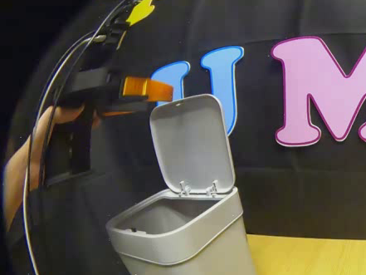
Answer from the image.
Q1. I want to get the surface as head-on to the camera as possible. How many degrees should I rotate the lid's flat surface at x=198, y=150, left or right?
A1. turn it 44° right

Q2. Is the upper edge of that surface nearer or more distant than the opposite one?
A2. nearer

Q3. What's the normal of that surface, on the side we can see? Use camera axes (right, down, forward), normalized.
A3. x=-0.72, y=0.23, z=-0.66

